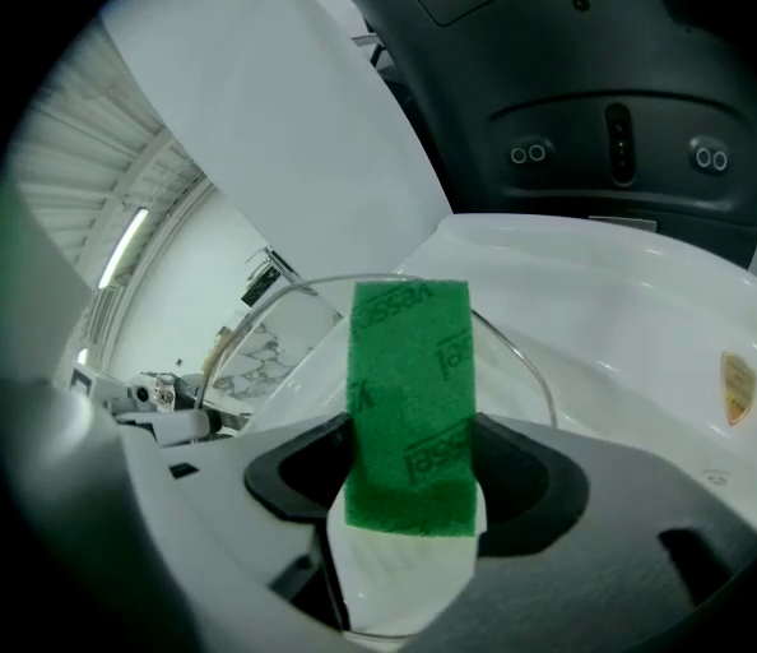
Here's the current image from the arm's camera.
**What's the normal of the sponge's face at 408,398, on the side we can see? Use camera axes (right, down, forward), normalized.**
[-0.21, -0.25, -0.94]

